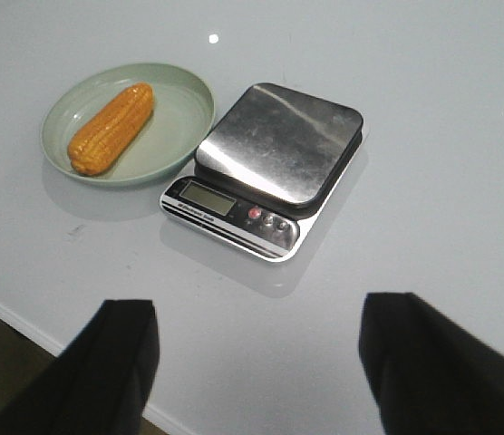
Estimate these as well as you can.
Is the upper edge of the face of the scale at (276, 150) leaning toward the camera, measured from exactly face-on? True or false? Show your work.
Normal (right, down, forward): [-0.07, -0.59, -0.81]
Result: False.

